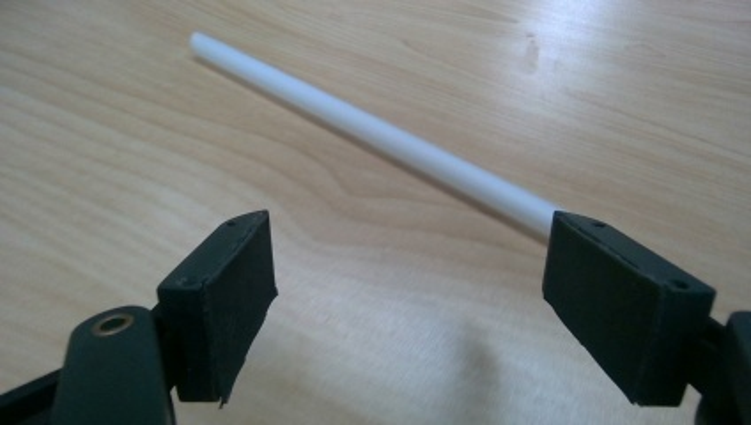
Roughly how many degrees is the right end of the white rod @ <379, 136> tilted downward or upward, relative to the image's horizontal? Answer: down by 27°
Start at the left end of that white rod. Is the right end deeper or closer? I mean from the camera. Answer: closer
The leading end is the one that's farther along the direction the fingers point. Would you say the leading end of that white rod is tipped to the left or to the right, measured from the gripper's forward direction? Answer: left
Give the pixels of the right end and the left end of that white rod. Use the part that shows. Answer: <555, 227> and <190, 40>
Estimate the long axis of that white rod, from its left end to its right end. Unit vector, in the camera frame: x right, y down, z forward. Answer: (0.84, 0.48, -0.26)
